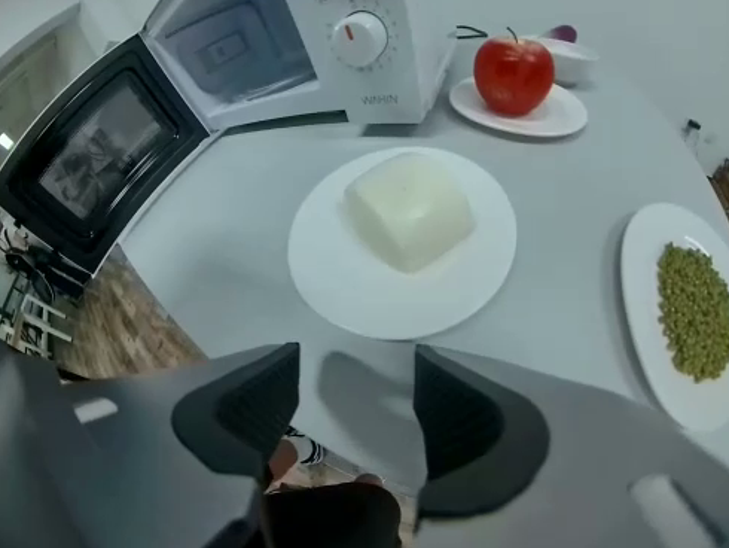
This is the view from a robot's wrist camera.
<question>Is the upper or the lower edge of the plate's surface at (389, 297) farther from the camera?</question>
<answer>Upper.</answer>
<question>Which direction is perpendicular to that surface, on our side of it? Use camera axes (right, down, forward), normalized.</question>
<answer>x=-0.23, y=-0.34, z=-0.91</answer>
